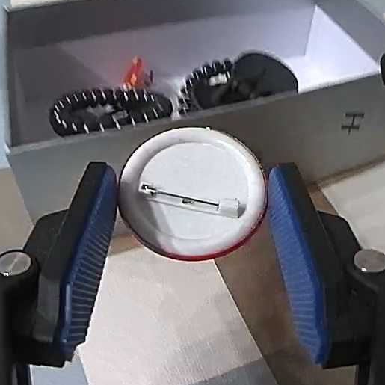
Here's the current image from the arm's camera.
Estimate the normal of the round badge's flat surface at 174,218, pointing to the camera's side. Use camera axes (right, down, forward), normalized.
x=-0.01, y=-0.38, z=-0.93
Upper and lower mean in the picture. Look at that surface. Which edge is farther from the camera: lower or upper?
upper
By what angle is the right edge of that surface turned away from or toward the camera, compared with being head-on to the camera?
toward by 3 degrees
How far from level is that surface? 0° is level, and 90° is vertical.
15 degrees
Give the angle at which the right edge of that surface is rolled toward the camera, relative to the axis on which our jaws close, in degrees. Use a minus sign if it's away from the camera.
1
